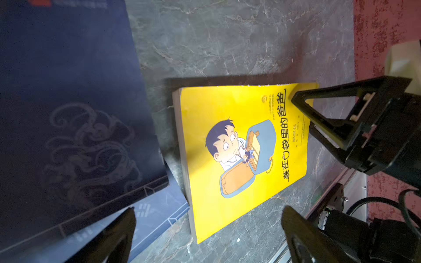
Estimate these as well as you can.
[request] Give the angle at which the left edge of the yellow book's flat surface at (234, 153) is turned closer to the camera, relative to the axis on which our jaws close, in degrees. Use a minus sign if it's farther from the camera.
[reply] 30
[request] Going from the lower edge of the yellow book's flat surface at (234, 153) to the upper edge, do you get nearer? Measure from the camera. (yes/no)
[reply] yes
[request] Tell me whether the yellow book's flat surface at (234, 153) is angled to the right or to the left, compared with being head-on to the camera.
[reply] right
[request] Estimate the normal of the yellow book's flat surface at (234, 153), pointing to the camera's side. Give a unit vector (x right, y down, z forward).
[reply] [0.51, 0.14, -0.85]
